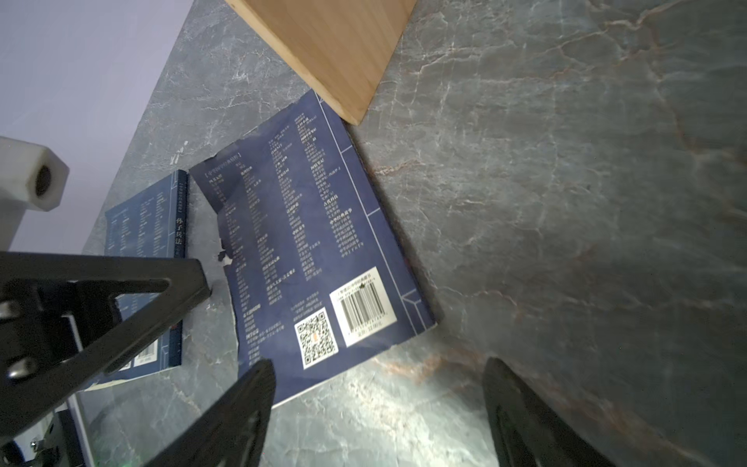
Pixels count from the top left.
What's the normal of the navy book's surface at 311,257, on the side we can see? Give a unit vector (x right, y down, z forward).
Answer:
x=-0.44, y=-0.21, z=-0.87
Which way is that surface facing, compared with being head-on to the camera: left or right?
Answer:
Left
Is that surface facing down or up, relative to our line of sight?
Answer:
Up
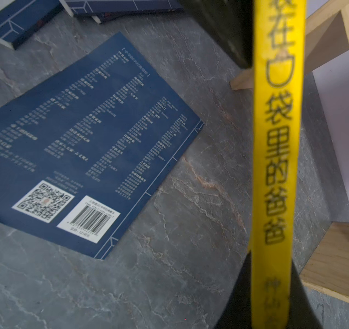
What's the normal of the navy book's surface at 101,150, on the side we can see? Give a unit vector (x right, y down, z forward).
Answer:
x=0.35, y=-0.10, z=-0.93
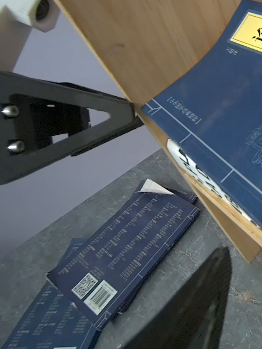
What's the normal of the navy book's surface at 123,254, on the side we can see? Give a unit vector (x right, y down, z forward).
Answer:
x=-0.42, y=-0.61, z=-0.67
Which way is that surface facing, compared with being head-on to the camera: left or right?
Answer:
Left
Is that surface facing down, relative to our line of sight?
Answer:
No
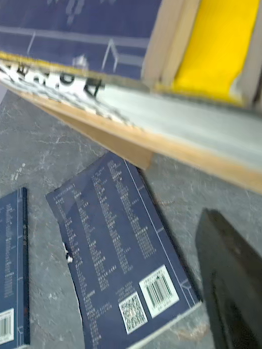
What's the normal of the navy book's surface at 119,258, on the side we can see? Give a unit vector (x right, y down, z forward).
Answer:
x=-0.51, y=-0.29, z=-0.81
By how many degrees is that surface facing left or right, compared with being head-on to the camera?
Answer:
Left by 33°
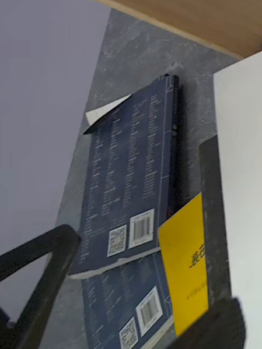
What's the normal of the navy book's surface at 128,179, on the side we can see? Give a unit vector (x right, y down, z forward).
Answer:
x=-0.81, y=-0.23, z=-0.55
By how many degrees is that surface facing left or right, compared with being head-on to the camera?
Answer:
Left by 56°
